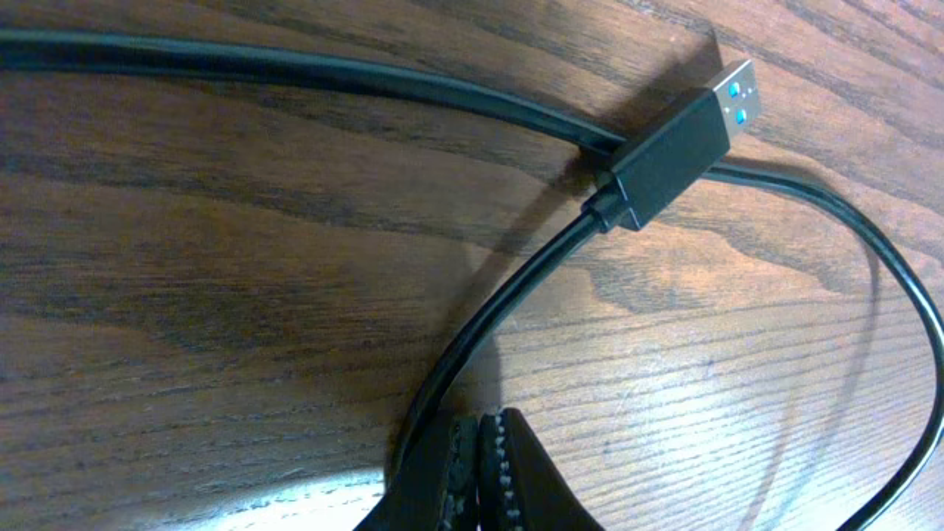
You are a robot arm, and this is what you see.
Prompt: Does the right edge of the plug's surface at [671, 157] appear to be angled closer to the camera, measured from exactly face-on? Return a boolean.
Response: False

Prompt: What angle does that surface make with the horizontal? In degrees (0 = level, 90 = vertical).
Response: 2°

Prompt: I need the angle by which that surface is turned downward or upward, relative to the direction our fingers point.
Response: 12° upward

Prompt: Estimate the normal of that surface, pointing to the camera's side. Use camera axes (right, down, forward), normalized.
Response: x=0.43, y=0.23, z=-0.88

